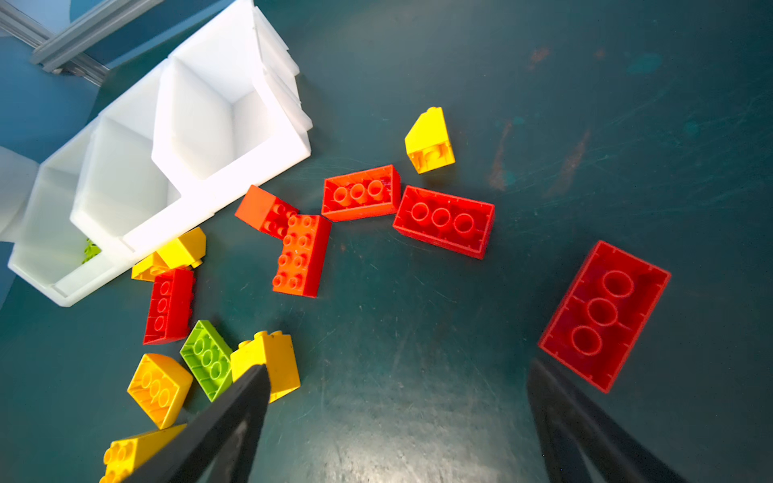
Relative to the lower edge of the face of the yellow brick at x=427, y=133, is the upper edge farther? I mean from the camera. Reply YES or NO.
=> YES
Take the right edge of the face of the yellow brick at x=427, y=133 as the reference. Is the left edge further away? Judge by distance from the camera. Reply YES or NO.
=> YES
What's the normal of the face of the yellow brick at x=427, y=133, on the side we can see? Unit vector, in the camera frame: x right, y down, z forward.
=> (-0.39, -0.24, -0.89)
